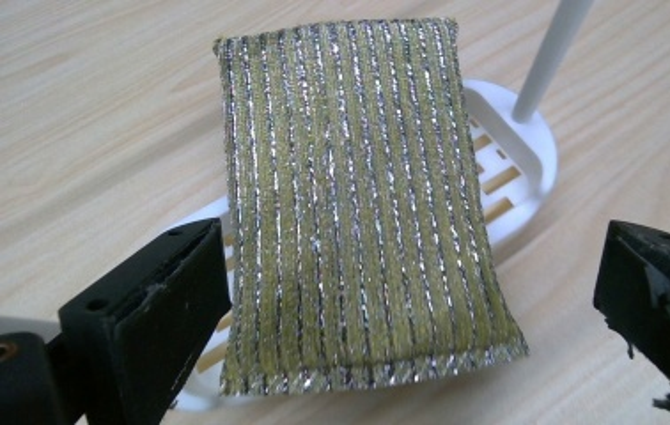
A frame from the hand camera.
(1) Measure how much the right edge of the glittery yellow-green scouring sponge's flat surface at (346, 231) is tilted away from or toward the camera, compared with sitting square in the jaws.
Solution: Away from the camera by 1°.
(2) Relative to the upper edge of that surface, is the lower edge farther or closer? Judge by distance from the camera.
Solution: Closer.
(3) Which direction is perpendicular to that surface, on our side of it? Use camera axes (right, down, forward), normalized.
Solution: x=-0.08, y=-0.25, z=-0.96
